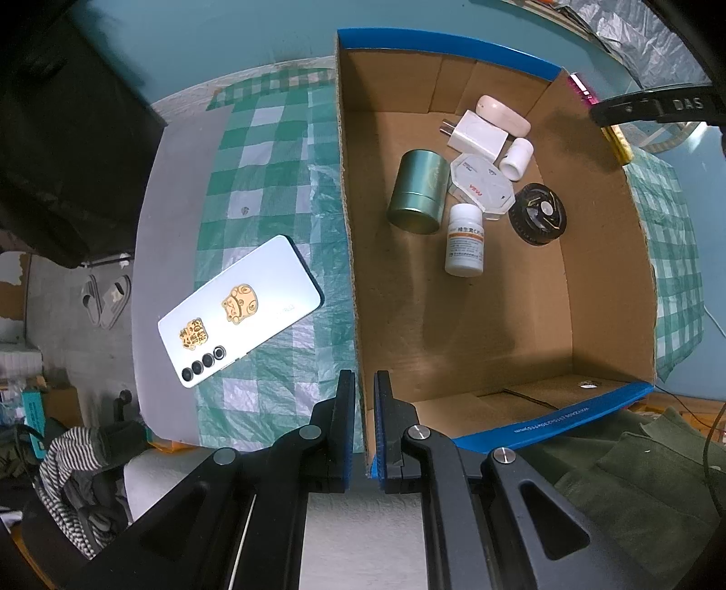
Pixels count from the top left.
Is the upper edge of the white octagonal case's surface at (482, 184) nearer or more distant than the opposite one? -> more distant
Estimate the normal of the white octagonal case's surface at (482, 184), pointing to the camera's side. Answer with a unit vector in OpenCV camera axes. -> (-0.01, -0.12, -0.99)
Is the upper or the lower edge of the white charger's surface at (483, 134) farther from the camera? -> upper
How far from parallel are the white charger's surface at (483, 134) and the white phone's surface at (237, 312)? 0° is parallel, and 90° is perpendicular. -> 3°
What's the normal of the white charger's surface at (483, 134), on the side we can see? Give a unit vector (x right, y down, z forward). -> (-0.02, -0.12, -0.99)
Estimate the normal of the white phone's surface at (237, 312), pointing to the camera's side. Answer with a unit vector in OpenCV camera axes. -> (0.03, -0.14, -0.99)
